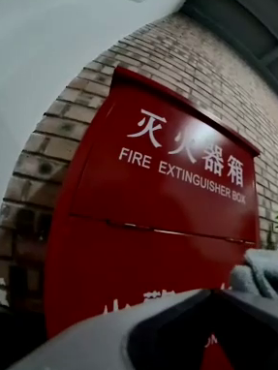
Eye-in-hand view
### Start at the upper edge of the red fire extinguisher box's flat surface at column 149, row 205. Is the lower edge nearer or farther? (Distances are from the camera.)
Nearer.

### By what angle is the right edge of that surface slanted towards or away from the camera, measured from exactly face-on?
16° away.

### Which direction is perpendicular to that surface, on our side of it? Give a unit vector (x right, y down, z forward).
(0.22, -0.36, -0.91)

